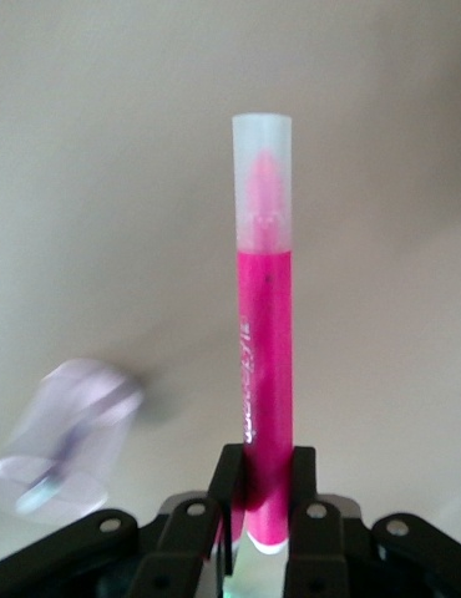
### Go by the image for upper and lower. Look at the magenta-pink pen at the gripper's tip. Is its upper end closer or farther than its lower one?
Closer.

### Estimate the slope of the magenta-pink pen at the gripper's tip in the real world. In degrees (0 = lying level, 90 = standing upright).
33 deg.

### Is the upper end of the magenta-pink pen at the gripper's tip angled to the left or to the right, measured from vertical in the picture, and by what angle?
1 deg to the left.

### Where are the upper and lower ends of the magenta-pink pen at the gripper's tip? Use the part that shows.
<262, 114> and <269, 552>

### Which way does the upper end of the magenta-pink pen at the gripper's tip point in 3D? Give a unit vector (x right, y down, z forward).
[-0.03, -0.98, -0.19]

